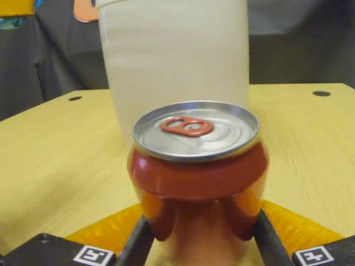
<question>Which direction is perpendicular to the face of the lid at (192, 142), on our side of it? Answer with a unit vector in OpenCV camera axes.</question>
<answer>x=-0.11, y=-0.83, z=-0.55</answer>
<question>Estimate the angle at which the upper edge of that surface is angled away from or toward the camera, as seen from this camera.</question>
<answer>away from the camera by 53°</answer>
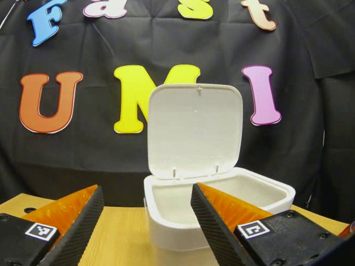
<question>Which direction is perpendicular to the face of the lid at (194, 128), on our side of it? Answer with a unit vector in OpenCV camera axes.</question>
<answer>x=0.18, y=0.17, z=-0.97</answer>
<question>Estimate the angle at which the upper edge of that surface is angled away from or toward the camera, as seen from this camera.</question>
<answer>toward the camera by 8°</answer>
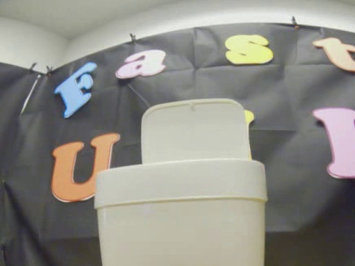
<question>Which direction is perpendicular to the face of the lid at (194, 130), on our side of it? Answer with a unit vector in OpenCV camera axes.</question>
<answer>x=-0.22, y=-0.37, z=-0.90</answer>
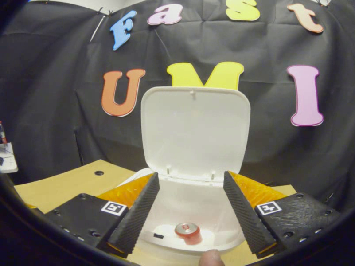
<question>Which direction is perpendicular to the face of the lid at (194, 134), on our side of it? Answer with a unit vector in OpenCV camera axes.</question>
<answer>x=-0.29, y=0.28, z=-0.92</answer>
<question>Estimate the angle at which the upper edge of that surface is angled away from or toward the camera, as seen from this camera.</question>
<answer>toward the camera by 17°</answer>
